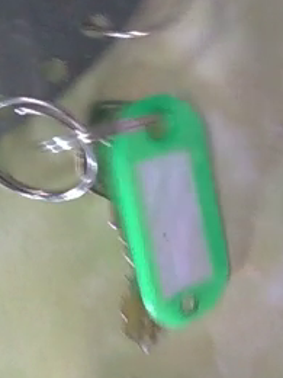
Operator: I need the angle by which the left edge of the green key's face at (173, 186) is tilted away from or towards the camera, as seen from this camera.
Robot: Towards the camera by 17°.
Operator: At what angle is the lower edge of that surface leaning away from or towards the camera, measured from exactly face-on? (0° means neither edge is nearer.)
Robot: Away from the camera by 4°.
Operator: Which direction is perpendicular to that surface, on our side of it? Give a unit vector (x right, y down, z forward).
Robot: [0.24, 0.08, -0.97]
